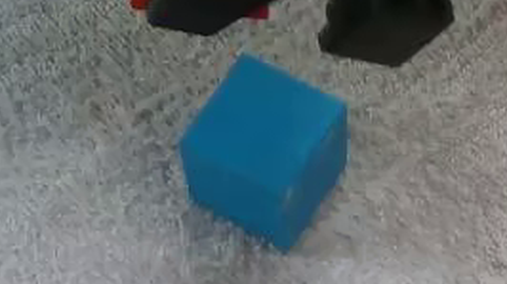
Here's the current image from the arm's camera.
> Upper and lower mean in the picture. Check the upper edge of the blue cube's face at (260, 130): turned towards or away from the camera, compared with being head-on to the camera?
away
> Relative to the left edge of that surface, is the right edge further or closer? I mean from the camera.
closer
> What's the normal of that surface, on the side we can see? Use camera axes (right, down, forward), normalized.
x=-0.14, y=-0.38, z=-0.91
